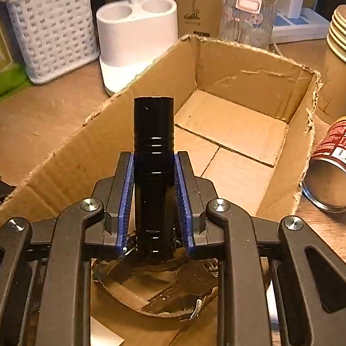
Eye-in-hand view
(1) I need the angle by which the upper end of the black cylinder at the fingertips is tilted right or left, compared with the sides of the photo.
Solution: 1° left
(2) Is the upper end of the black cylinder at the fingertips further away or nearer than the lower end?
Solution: Nearer
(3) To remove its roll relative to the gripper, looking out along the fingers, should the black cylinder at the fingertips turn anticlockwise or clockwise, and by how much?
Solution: Turn it 1° clockwise
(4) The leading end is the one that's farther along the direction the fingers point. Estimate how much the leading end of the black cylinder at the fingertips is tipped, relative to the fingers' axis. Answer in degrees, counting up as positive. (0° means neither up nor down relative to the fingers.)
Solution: 68
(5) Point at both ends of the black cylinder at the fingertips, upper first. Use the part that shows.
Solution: (153,97) and (156,262)
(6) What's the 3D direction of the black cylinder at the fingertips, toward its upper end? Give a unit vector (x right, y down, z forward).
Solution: (-0.02, -0.98, -0.21)
